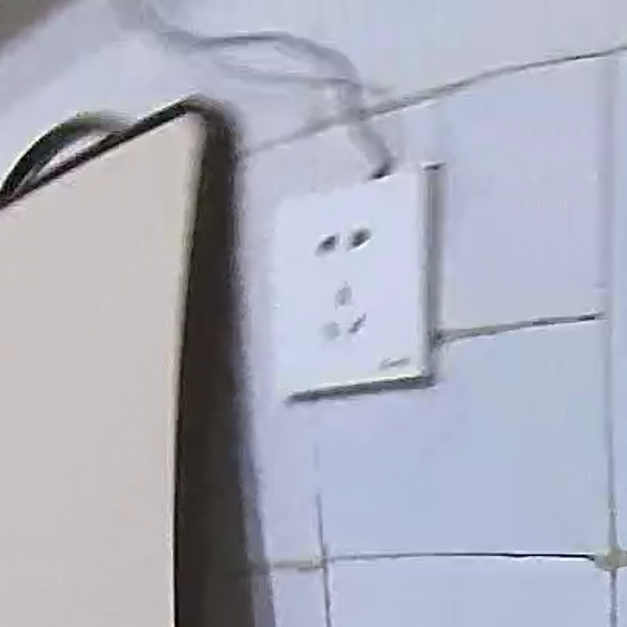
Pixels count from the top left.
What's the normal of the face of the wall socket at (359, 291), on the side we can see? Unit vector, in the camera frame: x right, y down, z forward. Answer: (-0.69, -0.01, -0.72)
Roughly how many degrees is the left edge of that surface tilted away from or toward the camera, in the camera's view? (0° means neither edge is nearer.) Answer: Away by 42°
